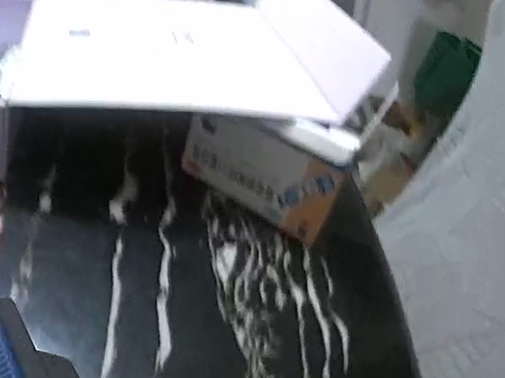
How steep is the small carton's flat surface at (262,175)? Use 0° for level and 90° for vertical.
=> 89°
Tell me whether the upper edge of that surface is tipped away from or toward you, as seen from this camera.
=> toward
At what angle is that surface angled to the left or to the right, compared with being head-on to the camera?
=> left by 23°
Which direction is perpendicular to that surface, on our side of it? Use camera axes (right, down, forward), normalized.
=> x=-0.38, y=0.41, z=-0.83
